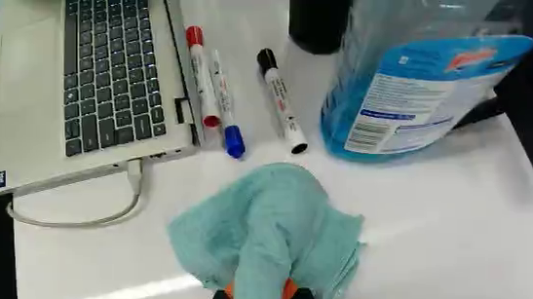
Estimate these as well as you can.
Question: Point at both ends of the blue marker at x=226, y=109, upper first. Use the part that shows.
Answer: x=213, y=50 and x=237, y=158

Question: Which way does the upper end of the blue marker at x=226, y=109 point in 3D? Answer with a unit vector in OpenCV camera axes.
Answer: (-0.22, -0.83, 0.51)

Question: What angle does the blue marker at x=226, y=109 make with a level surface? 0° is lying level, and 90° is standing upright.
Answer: 2 degrees

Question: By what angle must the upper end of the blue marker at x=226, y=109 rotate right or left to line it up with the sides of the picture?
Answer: Turn it right by 12 degrees

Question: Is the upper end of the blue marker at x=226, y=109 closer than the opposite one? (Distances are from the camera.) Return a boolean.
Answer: False

